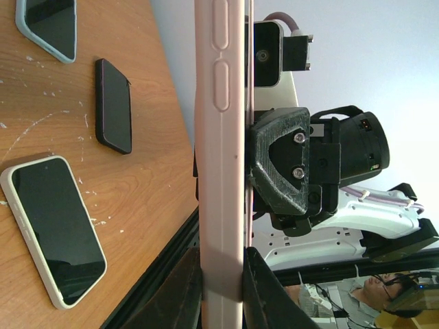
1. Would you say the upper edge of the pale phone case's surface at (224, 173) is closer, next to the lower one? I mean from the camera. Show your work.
Normal (right, down, forward): [0.06, 0.14, -0.99]
Result: yes
